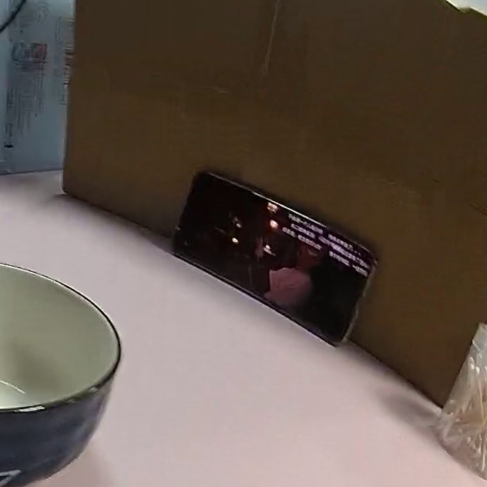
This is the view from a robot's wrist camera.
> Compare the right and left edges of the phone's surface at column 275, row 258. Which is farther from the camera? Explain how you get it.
Normal (right, down, forward): x=-0.30, y=-0.19, z=-0.94
Result: the left edge
